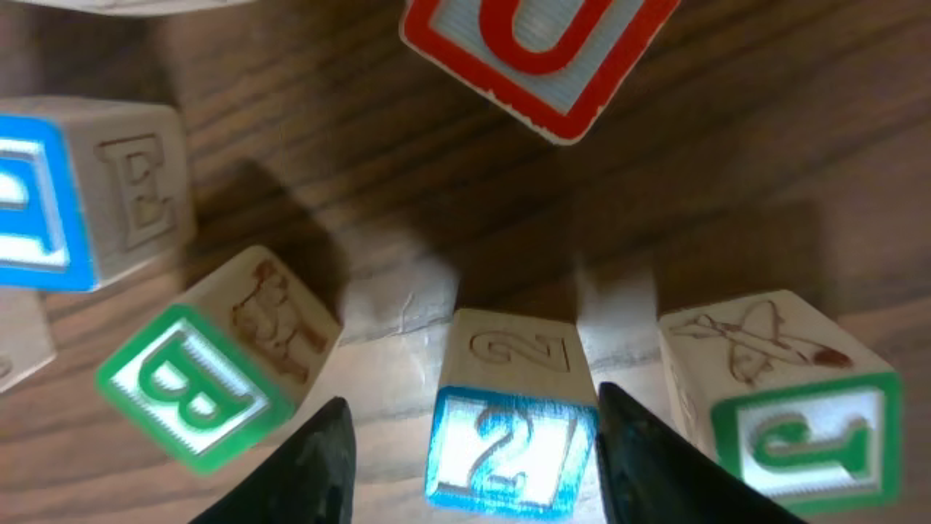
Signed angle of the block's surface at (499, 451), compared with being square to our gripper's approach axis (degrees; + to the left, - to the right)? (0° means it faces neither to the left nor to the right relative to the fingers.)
4
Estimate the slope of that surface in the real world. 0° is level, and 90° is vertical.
1 deg
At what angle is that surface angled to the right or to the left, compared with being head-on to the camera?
1 deg to the left
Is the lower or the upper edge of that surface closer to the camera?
the upper edge
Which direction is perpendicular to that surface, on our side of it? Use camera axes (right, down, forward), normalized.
x=-0.07, y=0.35, z=-0.94
